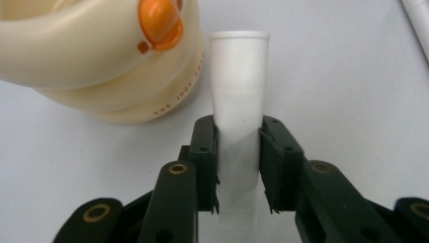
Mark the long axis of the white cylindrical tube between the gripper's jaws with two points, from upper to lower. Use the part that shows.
(240, 32) and (236, 228)
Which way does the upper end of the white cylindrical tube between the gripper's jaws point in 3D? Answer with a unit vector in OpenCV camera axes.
(-0.01, -0.97, -0.24)
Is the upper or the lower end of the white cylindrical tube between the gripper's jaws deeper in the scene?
Lower.
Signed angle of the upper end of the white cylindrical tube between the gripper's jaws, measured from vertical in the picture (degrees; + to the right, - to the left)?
1
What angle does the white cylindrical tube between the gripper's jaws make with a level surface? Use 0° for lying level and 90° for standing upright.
27°.
